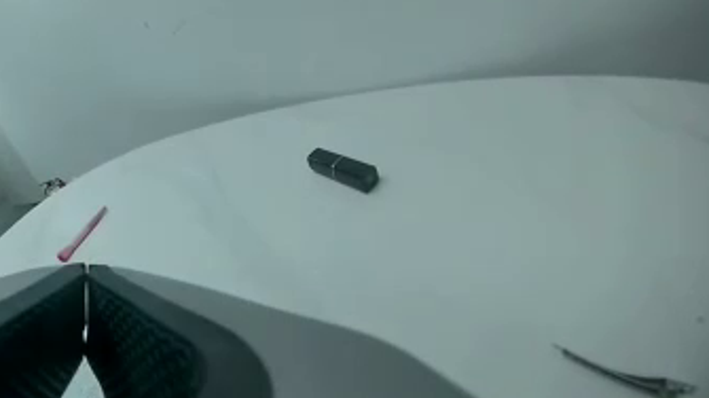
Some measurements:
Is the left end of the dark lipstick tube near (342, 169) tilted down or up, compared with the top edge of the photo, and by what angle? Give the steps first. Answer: Ends: left (307, 155); right (378, 183)
Result: Up by 22 deg.
